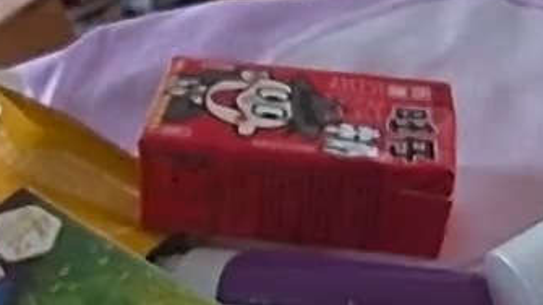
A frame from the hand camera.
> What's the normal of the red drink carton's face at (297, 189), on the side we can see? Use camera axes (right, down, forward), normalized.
x=-0.19, y=0.39, z=-0.90
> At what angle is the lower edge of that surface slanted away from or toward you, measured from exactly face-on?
26 degrees away
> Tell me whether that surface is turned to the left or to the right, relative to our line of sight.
left
